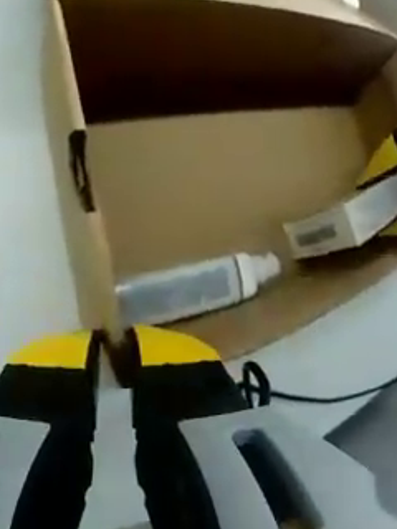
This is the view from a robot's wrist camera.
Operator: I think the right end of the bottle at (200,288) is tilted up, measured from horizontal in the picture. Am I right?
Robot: Yes
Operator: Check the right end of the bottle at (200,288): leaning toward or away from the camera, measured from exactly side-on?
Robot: Away from the camera
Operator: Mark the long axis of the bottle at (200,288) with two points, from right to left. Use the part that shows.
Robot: (280,265) and (119,306)
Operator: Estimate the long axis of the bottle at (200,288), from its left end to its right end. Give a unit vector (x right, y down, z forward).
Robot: (0.87, -0.19, 0.46)
